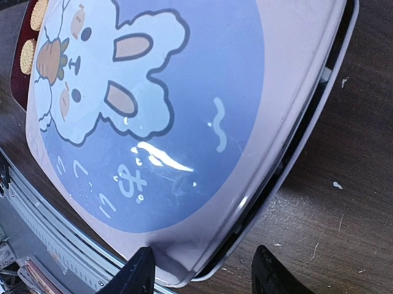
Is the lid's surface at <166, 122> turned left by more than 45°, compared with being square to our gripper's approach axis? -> no
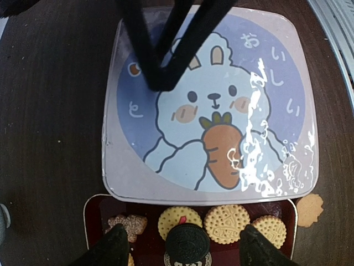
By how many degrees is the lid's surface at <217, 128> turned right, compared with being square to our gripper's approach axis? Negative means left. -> -3
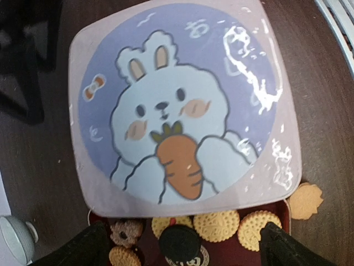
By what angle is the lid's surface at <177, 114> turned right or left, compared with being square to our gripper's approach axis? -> left by 11°
